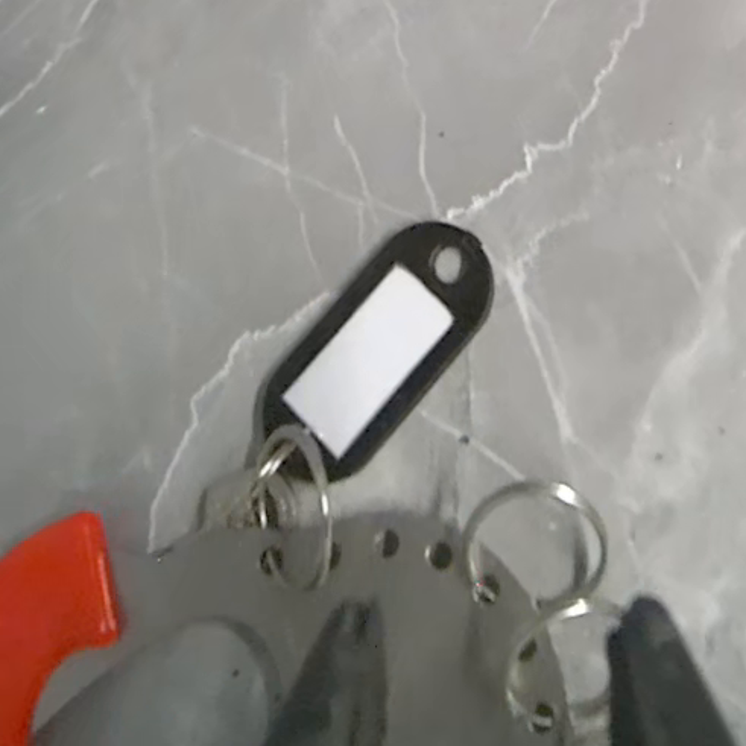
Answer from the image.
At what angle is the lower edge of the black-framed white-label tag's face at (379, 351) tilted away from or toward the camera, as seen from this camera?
6 degrees toward
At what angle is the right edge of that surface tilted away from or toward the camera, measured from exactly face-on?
15 degrees toward
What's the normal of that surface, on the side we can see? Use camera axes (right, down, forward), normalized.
[-0.26, -0.08, -0.96]
